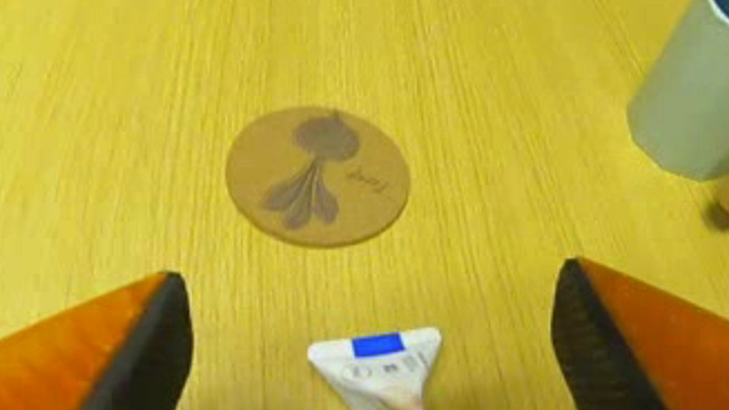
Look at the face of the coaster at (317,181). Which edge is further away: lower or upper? The upper edge
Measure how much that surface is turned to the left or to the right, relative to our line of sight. To the right by 9 degrees
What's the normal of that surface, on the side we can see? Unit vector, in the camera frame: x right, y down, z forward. (0.18, -0.49, -0.85)
